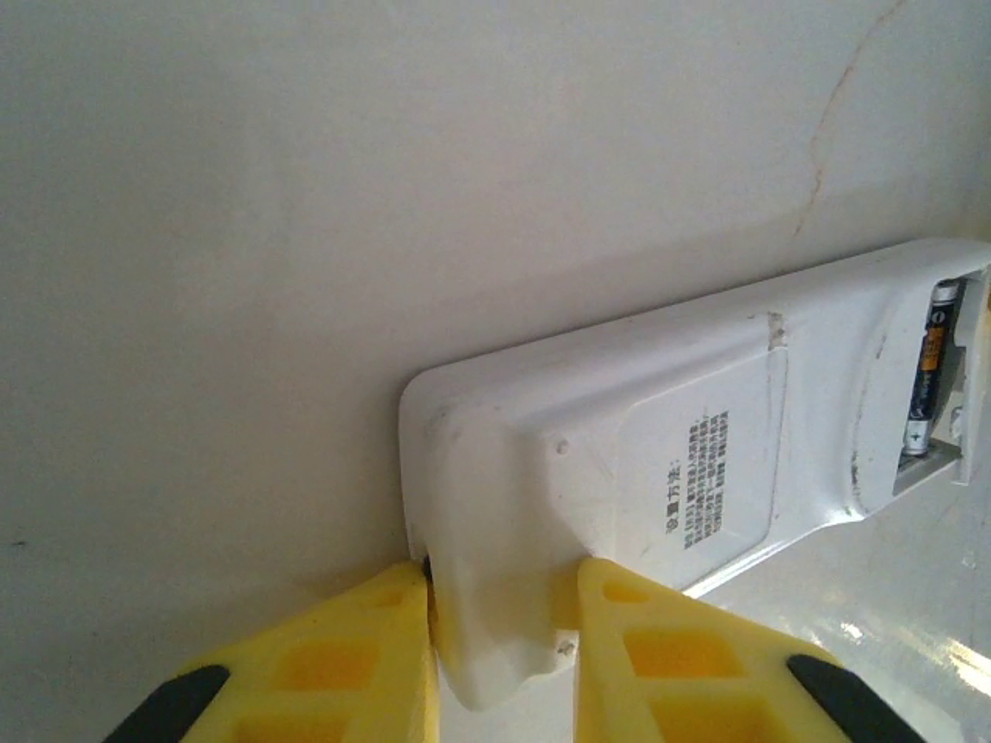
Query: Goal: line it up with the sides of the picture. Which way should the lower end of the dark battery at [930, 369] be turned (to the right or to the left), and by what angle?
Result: Turn it to the right by 11 deg.
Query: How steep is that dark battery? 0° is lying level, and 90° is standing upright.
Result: 4 deg.
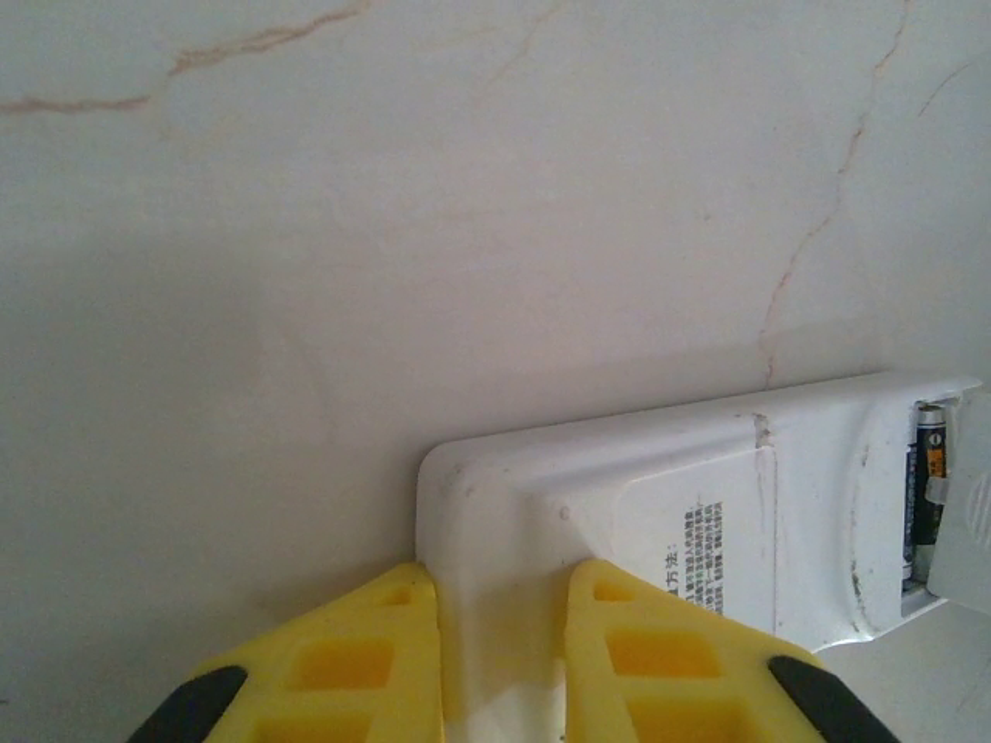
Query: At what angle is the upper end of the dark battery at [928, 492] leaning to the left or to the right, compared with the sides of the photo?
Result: To the right by 4 deg.
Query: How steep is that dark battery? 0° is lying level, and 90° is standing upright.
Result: 0 deg.
